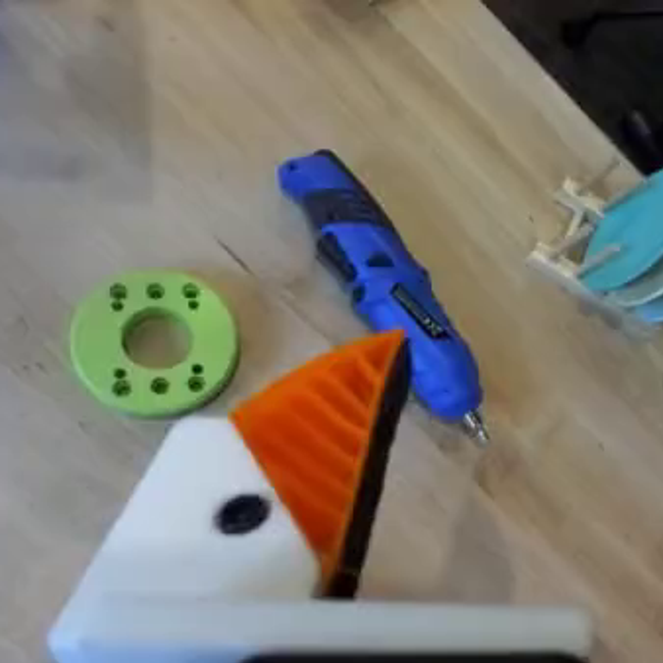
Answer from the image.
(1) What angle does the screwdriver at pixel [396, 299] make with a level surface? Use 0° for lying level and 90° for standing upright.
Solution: 3 degrees.
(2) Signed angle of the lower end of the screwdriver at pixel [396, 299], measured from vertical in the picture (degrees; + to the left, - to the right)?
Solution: -34
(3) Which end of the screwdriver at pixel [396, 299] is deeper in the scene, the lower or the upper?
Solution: Upper.
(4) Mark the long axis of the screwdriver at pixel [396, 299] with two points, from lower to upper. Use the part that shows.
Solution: [487, 435] and [297, 153]
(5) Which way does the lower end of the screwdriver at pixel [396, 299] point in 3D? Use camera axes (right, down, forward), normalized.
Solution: [0.53, 0.82, -0.20]
